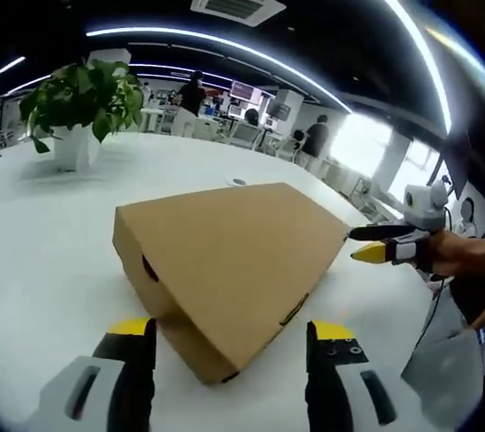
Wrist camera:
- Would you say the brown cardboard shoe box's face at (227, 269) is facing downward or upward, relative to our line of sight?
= up
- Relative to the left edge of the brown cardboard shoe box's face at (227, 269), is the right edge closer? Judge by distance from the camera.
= no
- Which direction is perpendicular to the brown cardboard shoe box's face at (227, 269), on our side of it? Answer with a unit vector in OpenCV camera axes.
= x=0.32, y=-0.80, z=-0.50
